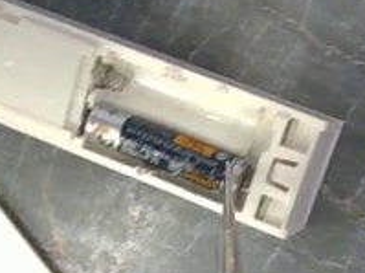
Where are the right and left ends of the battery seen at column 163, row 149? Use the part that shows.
column 237, row 179 and column 85, row 118
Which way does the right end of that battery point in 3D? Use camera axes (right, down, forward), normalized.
(0.90, 0.34, -0.27)
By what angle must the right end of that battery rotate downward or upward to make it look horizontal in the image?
Turn it 22 degrees up.
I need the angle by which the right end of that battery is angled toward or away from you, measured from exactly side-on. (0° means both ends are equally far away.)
17 degrees toward.
